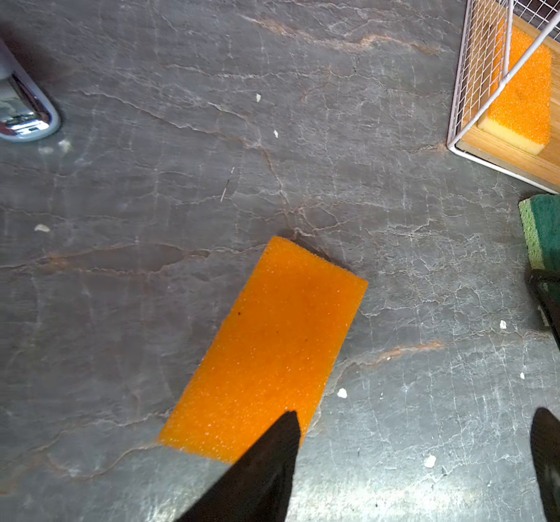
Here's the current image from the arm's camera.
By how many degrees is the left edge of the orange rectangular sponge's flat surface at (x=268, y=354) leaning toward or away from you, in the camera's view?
away by 3°

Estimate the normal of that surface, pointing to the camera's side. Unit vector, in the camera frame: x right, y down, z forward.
x=-0.03, y=-0.22, z=-0.98

